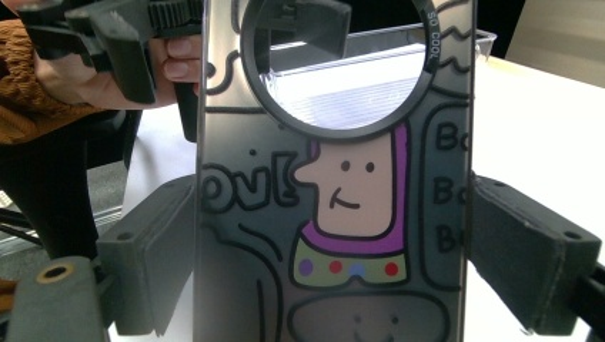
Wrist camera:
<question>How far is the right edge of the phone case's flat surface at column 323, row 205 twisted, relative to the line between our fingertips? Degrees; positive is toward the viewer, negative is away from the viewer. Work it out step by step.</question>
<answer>Normal (right, down, forward): x=-0.04, y=0.03, z=-1.00
Line between the fingertips: x=1.00, y=0.01, z=0.01
Result: 3</answer>
